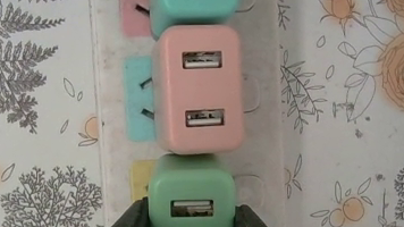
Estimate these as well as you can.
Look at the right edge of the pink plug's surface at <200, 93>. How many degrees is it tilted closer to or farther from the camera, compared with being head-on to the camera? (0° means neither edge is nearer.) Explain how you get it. Normal (right, down, forward): (0.13, -0.02, -0.99)
Result: farther by 7°
